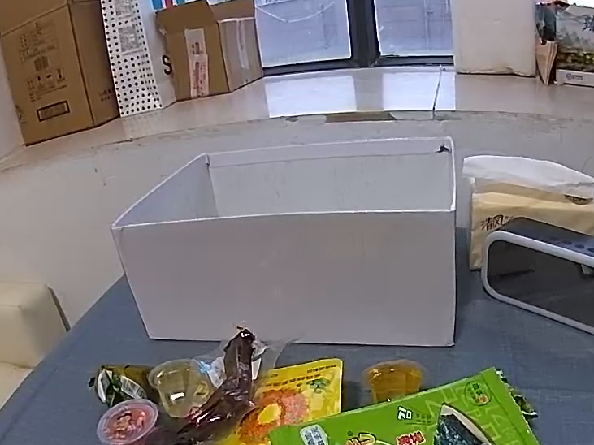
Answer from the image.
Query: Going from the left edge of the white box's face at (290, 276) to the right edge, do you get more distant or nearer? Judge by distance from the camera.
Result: Nearer
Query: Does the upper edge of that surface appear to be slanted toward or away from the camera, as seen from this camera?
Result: Toward
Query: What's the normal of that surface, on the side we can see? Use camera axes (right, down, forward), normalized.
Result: x=-0.24, y=0.42, z=-0.87
